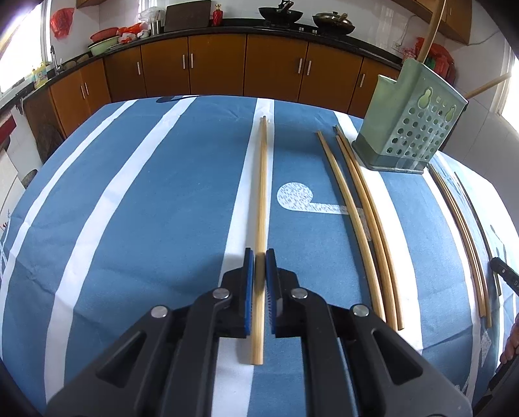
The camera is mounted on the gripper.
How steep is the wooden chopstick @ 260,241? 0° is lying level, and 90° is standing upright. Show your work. Ends: upper 264,116; lower 256,364
Axis, lower to upper (right, down, forward): [0.03, -0.78, 0.63]
Up: [0.09, -0.61, -0.79]
Result: 1 degree
